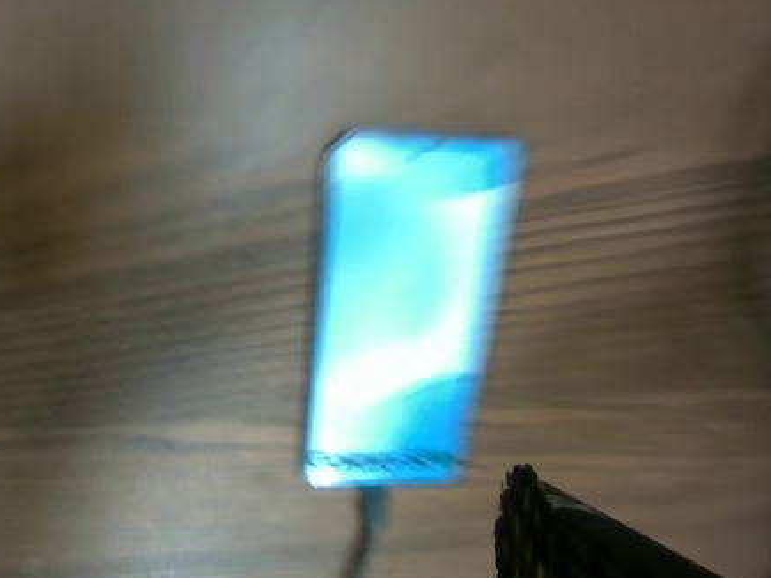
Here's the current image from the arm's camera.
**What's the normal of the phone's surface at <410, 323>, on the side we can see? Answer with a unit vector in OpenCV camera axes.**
x=0.34, y=0.29, z=-0.89

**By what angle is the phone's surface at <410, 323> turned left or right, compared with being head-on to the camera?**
right by 24°

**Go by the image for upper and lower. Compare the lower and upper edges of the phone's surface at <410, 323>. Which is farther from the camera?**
lower

